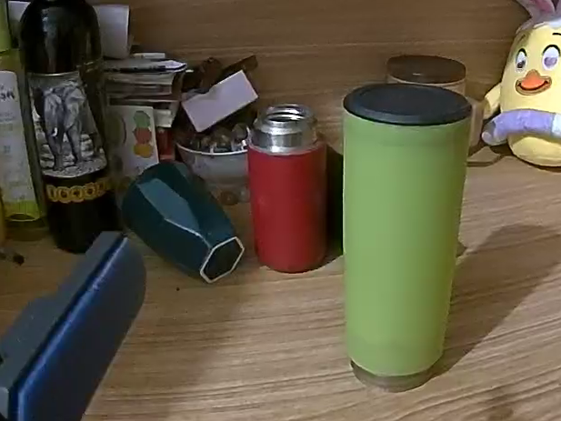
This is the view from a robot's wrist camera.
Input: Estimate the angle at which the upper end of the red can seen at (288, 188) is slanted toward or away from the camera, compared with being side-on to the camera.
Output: toward by 25°
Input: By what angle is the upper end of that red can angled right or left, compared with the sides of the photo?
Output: left by 4°
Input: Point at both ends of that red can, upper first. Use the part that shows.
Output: (284, 104) and (294, 272)
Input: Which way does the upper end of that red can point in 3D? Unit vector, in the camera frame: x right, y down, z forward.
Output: (-0.06, -0.89, -0.45)
